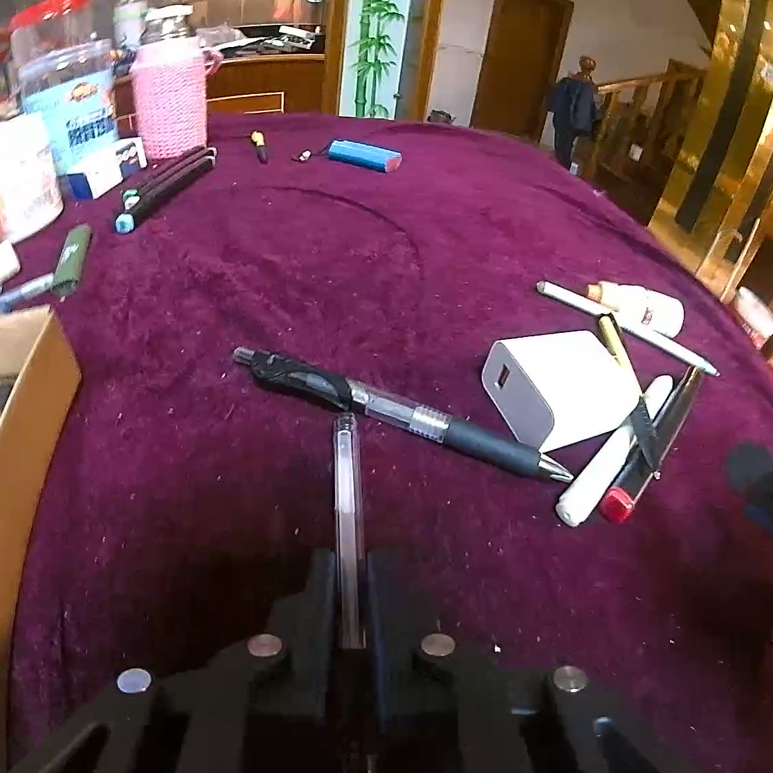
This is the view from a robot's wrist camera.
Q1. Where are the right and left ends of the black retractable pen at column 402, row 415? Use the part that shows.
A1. column 570, row 479 and column 231, row 357

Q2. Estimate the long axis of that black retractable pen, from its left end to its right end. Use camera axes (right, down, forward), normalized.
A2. (0.94, 0.32, -0.12)

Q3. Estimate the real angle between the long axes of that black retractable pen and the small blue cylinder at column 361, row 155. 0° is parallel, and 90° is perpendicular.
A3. 8 degrees

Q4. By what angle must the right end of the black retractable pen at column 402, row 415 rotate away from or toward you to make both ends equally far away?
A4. turn it away from me by 4 degrees

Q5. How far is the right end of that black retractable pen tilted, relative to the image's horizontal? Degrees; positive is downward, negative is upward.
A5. 20

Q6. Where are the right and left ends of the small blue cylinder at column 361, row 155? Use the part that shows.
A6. column 400, row 165 and column 323, row 148

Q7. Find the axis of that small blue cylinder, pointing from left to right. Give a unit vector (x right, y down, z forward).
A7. (0.89, 0.42, -0.21)

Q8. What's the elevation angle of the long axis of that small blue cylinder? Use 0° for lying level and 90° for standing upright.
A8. 0 degrees

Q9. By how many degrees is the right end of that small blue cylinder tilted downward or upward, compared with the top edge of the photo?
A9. down by 13 degrees

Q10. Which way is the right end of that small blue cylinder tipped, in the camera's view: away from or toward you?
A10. toward

